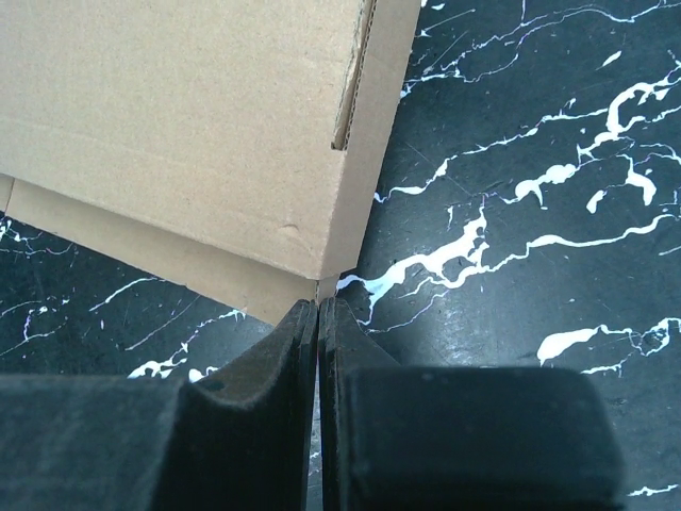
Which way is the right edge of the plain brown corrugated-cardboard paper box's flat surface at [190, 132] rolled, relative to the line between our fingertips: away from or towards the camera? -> towards the camera
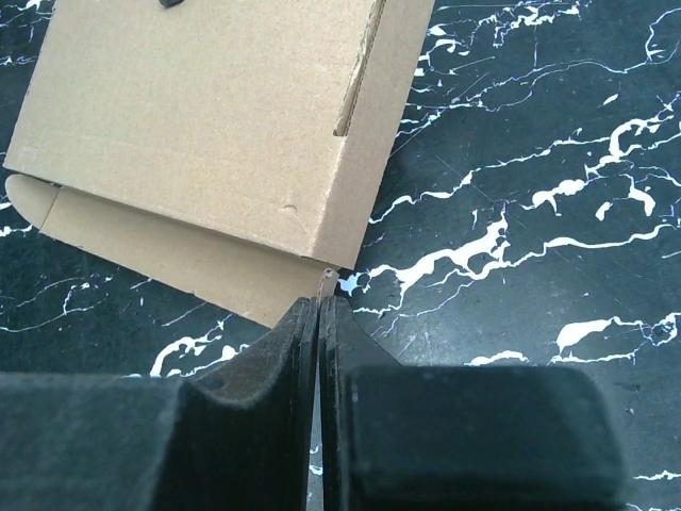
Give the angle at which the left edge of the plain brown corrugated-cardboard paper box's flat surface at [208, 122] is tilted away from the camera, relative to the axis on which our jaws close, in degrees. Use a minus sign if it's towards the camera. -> 27
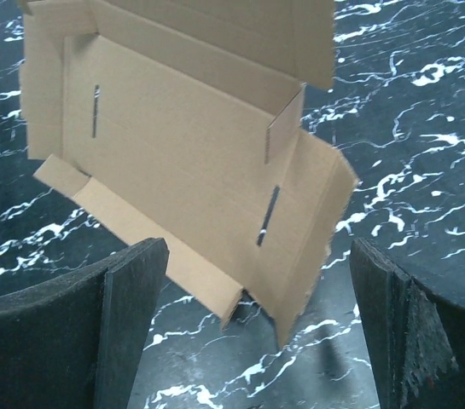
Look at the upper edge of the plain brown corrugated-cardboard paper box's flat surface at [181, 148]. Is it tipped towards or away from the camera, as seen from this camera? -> towards the camera
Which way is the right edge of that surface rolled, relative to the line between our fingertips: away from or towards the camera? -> towards the camera
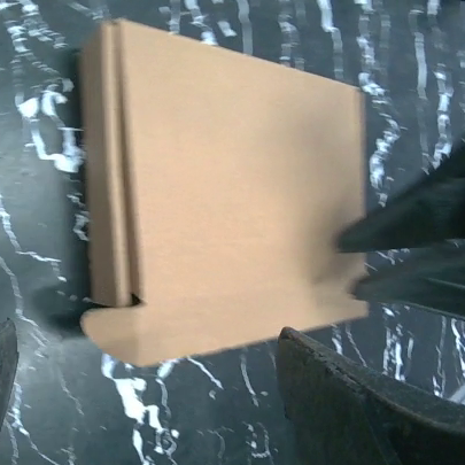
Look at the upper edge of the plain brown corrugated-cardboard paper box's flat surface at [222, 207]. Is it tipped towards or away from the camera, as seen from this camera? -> away from the camera
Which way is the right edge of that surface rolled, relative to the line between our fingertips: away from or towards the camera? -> away from the camera
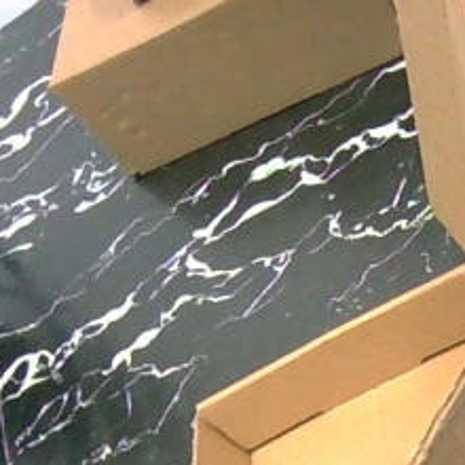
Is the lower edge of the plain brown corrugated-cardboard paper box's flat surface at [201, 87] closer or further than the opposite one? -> further
